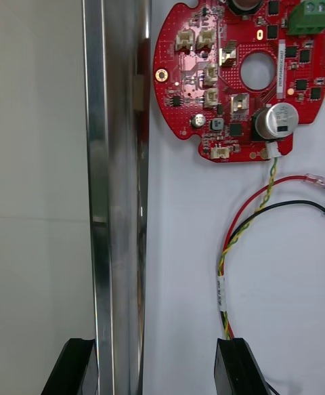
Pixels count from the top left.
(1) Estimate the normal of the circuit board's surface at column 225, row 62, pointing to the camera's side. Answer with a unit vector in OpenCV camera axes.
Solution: (0.02, 0.12, -0.99)
